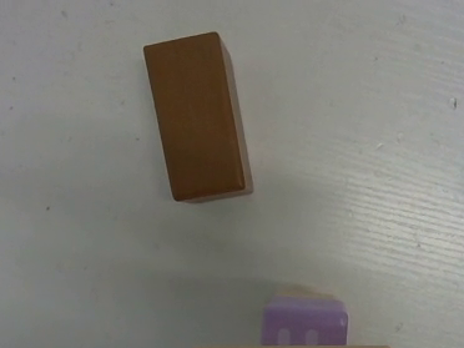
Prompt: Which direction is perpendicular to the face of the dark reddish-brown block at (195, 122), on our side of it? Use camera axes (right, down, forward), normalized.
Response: [-0.15, -0.09, -0.98]

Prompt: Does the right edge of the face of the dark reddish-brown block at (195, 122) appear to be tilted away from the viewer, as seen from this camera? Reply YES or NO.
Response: NO

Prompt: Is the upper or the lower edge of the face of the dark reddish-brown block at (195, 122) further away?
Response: The upper edge

